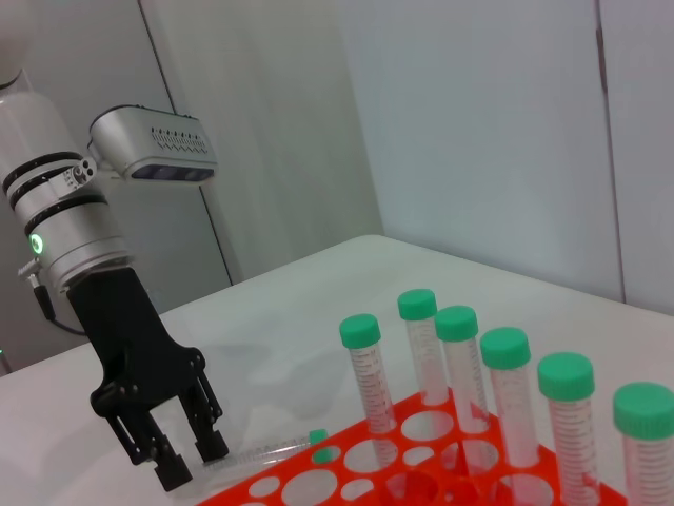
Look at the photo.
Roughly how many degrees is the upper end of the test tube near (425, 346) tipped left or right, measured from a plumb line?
0 degrees.
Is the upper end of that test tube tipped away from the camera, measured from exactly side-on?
No.
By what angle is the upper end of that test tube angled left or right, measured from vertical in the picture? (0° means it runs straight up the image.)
Left by 11 degrees.
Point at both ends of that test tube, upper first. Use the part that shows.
(414, 289) and (436, 405)
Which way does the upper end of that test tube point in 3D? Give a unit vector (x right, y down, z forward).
[-0.21, -0.94, -0.28]
